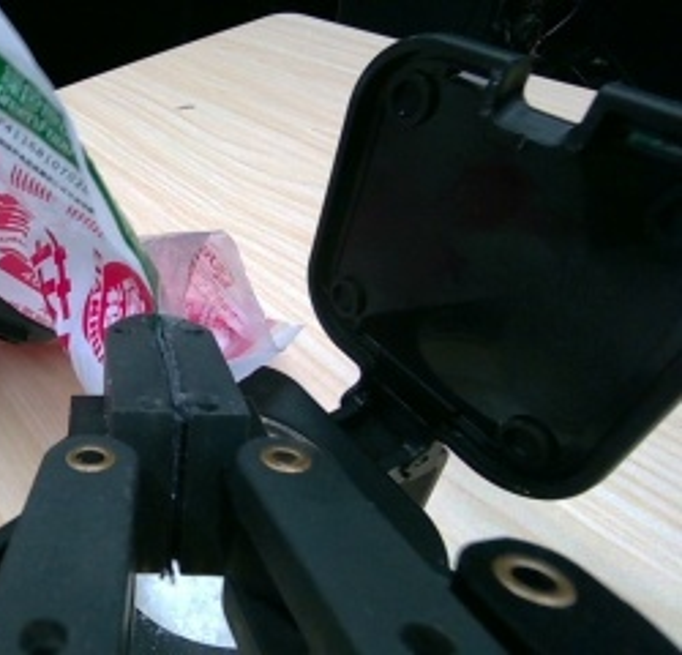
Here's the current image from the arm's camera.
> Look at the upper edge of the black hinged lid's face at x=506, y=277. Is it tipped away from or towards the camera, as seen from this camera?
towards
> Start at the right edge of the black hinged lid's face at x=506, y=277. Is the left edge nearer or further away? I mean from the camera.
further away
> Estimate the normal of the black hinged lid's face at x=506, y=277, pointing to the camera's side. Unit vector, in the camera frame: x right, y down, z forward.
(-0.74, 0.29, -0.60)
